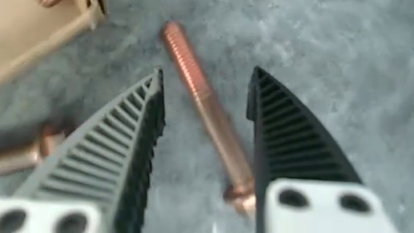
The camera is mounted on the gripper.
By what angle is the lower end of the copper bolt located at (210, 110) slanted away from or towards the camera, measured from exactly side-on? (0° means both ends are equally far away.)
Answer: Away by 7 degrees.
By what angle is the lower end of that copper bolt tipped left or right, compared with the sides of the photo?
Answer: Right by 26 degrees.
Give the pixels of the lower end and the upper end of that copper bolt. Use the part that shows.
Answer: (259, 207) and (167, 22)
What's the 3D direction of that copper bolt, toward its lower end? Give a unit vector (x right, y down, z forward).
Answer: (0.45, 0.89, 0.13)
